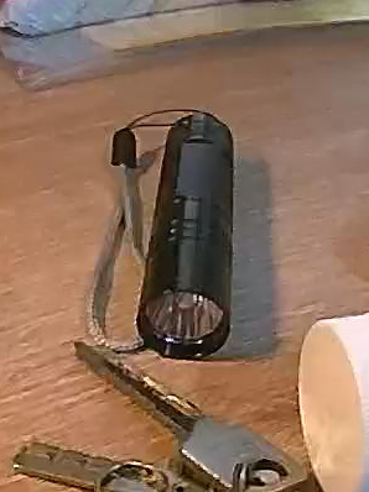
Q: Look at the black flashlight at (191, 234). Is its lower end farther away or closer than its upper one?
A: Closer
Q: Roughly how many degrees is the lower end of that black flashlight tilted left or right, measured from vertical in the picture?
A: Left by 4°
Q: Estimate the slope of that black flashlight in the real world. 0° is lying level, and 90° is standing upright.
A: 5°
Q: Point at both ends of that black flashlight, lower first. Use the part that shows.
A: (183, 358) and (199, 111)
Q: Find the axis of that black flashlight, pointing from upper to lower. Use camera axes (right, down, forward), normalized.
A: [-0.05, 0.66, -0.75]
